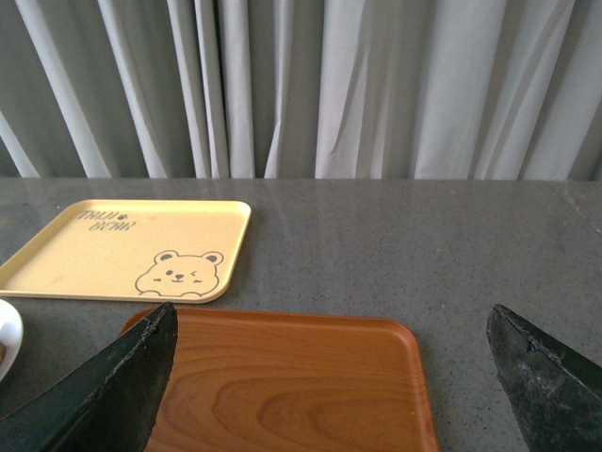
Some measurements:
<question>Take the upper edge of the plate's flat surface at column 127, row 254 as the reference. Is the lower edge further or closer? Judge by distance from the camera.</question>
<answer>Closer.</answer>
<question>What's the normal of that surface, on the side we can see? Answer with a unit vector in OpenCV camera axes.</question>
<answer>x=-0.03, y=-0.84, z=-0.54</answer>
